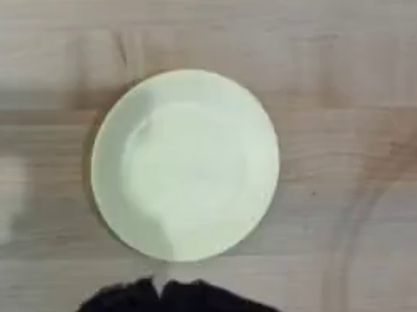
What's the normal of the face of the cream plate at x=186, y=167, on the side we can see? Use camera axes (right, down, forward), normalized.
[0.32, 0.04, -0.95]
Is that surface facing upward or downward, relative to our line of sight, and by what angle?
3 deg down
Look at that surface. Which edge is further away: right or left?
Right
